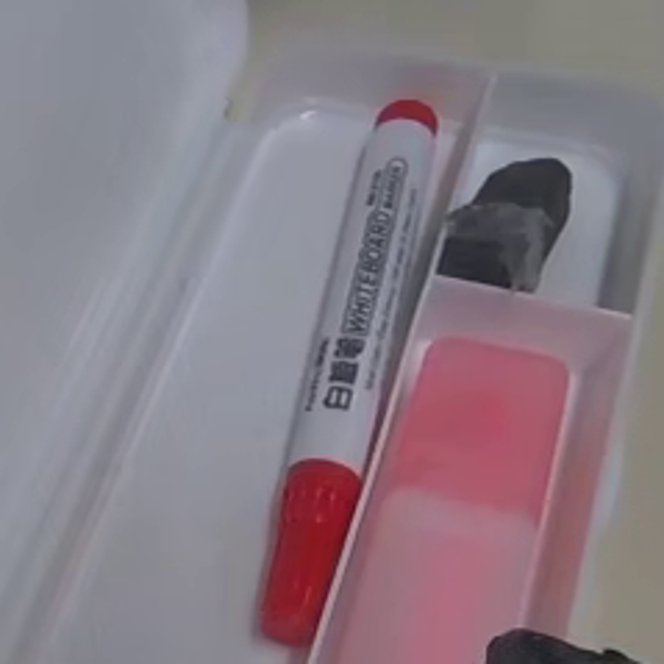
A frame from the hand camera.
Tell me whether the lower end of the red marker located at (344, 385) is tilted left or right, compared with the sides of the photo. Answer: Left.
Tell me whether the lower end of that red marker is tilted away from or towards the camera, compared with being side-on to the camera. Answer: Towards.
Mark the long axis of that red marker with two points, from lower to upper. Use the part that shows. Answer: (284, 643) and (409, 100)
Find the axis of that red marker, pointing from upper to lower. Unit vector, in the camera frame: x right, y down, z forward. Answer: (-0.16, 0.76, -0.63)
